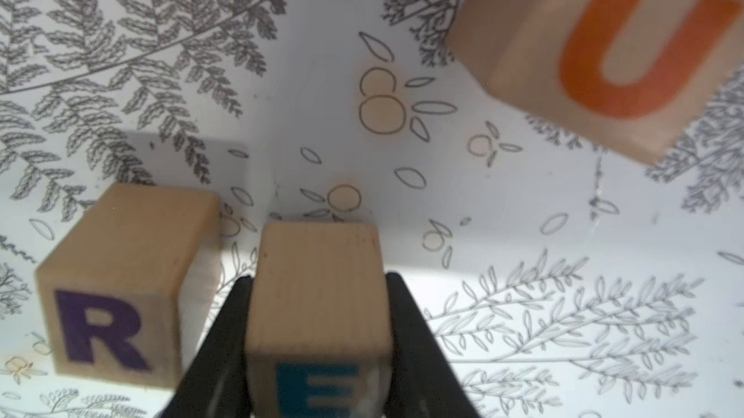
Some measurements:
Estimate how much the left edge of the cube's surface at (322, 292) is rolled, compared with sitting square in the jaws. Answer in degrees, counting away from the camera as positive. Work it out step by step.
Normal (right, down, forward): x=0.13, y=-0.67, z=-0.73
Line between the fingertips: x=0.99, y=-0.01, z=0.14
Result: -2

